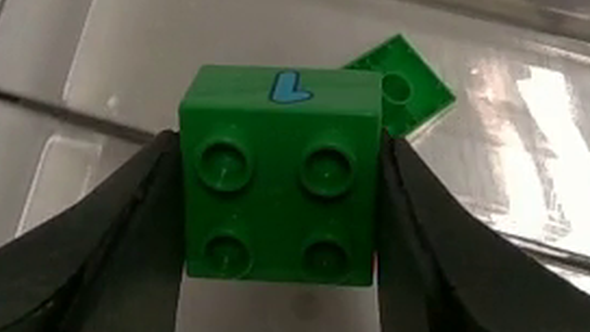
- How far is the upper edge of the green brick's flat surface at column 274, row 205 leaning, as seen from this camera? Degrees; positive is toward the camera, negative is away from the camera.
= 28
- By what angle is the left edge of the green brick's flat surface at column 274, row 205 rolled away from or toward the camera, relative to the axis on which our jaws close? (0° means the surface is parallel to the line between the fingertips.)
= Away by 2 deg
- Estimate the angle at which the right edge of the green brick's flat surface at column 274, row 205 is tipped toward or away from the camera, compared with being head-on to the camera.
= Toward by 5 deg
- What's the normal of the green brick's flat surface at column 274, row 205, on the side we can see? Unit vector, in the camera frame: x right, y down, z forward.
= x=-0.06, y=0.43, z=-0.90
